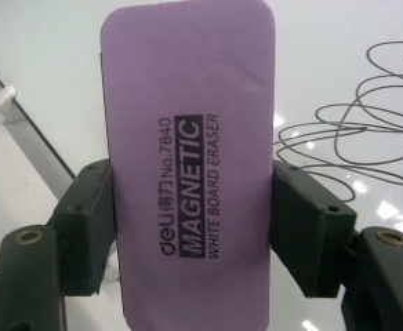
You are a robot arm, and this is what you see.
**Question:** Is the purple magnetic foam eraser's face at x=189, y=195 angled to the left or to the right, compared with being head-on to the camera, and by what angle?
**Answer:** Left by 3°.

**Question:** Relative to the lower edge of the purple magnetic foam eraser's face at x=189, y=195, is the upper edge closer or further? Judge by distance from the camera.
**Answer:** Closer.

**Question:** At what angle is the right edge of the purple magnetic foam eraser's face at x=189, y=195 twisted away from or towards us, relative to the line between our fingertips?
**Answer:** Towards by 8°.

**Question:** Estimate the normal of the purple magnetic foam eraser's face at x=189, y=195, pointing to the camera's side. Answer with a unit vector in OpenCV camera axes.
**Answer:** [-0.01, 0.15, -0.99]

